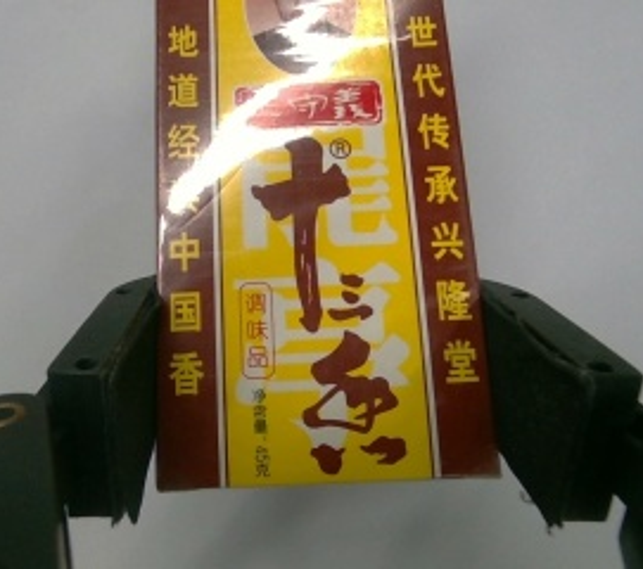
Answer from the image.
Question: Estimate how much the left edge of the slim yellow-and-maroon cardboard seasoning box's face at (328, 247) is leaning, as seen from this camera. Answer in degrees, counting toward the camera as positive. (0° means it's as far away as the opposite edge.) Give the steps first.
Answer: Normal (right, down, forward): x=0.09, y=-0.20, z=-0.97
Result: 6

